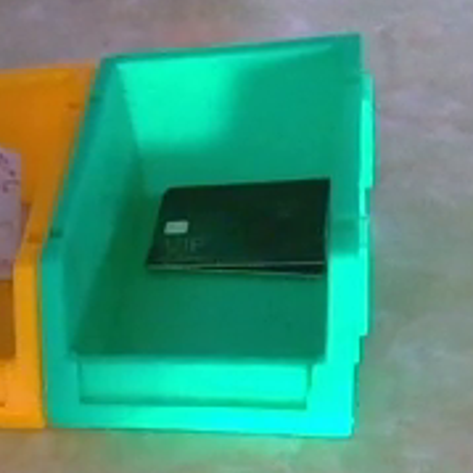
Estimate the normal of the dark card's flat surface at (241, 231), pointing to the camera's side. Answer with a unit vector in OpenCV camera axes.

[-0.10, -0.71, -0.69]

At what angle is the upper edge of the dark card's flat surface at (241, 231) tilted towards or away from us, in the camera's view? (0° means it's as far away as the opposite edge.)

46° away from us

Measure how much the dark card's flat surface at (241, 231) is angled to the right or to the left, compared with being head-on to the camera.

8° to the left

